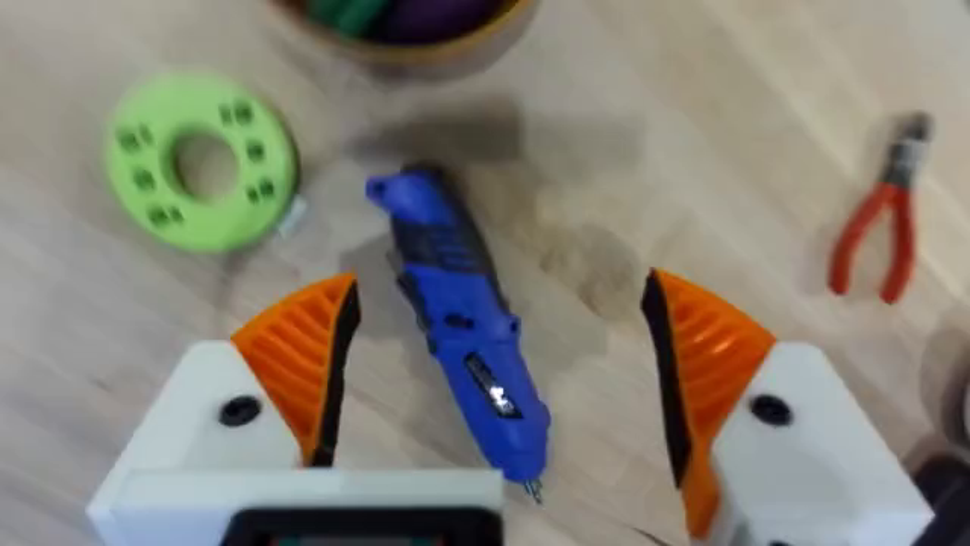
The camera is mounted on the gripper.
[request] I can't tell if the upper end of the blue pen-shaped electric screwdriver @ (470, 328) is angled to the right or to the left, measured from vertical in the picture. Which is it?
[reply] To the left
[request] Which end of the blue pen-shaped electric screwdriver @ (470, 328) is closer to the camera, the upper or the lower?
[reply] The upper end
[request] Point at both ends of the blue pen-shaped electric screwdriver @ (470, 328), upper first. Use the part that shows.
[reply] (407, 165) and (538, 502)
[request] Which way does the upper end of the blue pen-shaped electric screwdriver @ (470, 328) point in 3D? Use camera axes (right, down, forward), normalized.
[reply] x=-0.34, y=-0.92, z=-0.20
